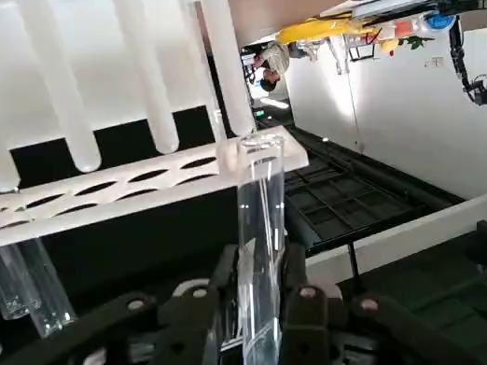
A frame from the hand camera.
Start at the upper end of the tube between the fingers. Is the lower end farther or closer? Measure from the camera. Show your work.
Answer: Ends: lower <256, 364>; upper <264, 133>
Axis, upper to lower (right, down, forward): (-0.03, 0.99, 0.15)
Result: Farther.
